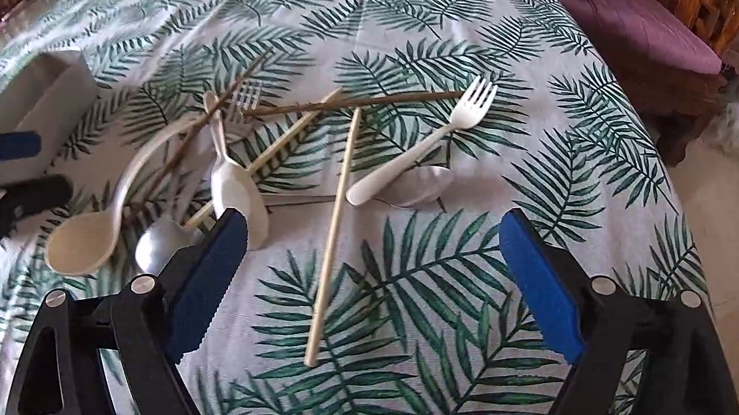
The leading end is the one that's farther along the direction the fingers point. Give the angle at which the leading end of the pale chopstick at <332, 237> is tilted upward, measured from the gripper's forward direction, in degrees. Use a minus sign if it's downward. 27
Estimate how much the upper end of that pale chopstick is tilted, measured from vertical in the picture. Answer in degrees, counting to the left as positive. -10
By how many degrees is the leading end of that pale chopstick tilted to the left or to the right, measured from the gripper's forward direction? 6° right
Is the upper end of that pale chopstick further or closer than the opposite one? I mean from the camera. further
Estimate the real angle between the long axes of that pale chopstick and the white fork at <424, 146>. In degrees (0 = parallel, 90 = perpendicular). 41°
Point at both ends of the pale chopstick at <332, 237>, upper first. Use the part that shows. <357, 107> and <310, 366>
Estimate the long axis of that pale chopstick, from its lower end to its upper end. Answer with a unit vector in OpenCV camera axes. x=0.10, y=-0.83, z=0.56
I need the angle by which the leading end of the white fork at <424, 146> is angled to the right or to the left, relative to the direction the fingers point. 49° right
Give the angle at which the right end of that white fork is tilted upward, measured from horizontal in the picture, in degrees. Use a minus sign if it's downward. 38
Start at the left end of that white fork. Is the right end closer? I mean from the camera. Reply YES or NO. NO
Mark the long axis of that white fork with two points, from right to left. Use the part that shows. <497, 87> and <349, 202>
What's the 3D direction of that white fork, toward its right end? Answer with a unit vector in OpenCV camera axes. x=0.72, y=-0.57, z=0.39
